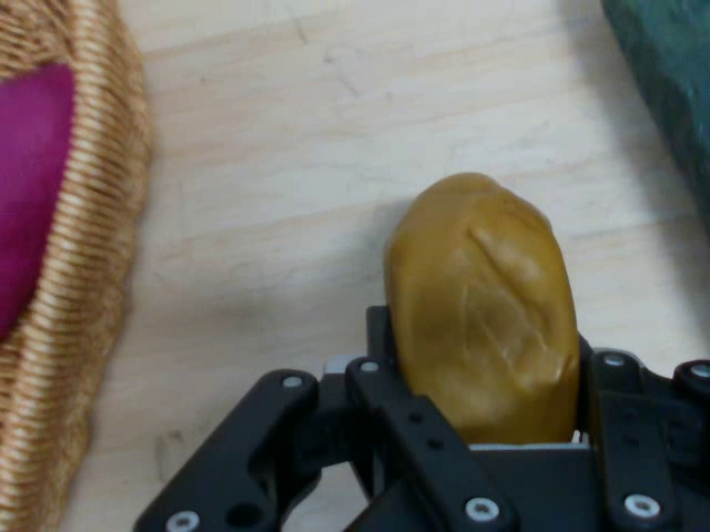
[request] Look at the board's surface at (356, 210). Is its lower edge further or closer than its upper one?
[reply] Closer
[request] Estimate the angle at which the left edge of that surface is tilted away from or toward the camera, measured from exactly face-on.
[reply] 10° away from the camera
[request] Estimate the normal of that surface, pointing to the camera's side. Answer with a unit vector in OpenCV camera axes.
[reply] (-0.17, -0.11, -0.98)
